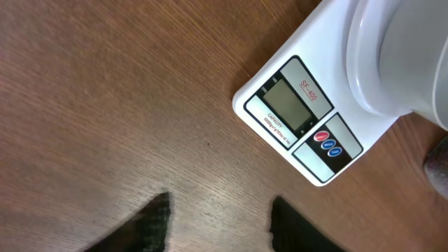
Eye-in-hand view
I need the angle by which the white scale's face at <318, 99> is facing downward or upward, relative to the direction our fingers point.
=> 1° down
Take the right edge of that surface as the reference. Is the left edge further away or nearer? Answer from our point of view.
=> nearer
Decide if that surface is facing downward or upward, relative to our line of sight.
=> down
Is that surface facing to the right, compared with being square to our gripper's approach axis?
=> yep
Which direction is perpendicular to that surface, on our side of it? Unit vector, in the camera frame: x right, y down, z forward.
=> [0.26, 0.45, -0.86]
